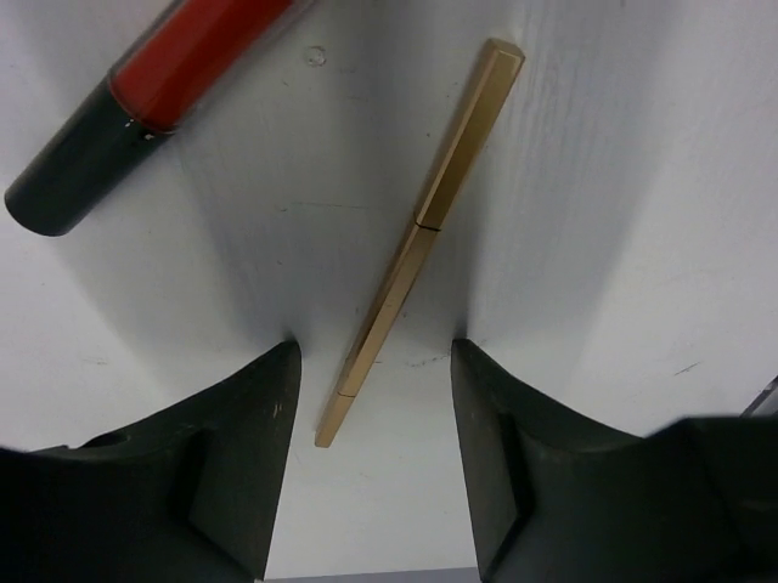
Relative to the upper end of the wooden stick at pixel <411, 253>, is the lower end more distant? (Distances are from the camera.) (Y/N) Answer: Y
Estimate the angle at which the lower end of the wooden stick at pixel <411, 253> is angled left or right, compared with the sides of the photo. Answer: left by 25 degrees
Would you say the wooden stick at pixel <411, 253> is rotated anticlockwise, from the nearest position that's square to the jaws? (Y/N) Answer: N
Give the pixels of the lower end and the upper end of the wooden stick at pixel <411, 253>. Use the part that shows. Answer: <319, 447> and <510, 43>
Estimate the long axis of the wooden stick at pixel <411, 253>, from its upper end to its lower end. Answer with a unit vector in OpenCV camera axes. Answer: x=-0.31, y=0.68, z=0.67
